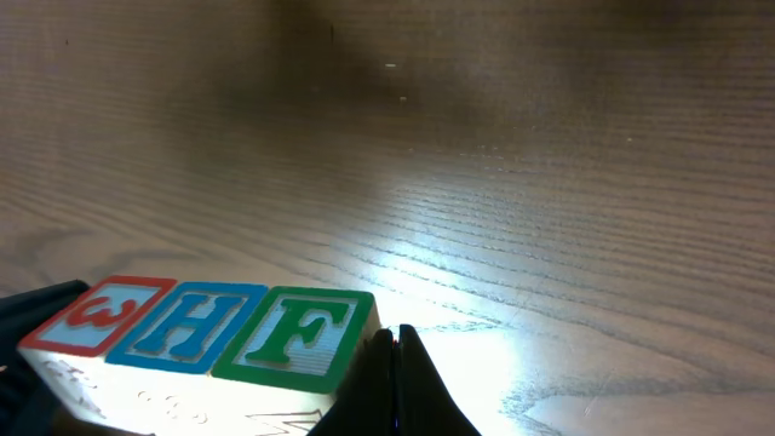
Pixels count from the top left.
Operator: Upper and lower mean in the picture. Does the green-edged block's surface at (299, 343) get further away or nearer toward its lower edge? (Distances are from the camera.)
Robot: Nearer.
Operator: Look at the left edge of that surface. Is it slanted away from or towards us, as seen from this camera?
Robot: Away from us.
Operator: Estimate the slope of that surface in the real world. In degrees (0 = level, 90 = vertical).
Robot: 69°.
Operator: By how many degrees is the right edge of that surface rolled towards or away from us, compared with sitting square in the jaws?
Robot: 6° towards us.
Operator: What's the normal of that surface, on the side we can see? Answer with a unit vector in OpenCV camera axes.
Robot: x=-0.10, y=-0.85, z=-0.52
